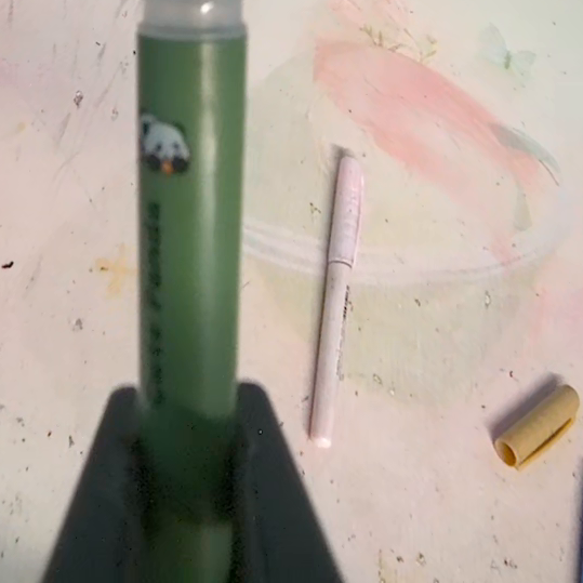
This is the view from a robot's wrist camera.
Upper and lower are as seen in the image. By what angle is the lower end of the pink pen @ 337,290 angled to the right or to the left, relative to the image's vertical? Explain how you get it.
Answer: Ends: lower 317,445; upper 354,151
Result: 7 degrees to the left
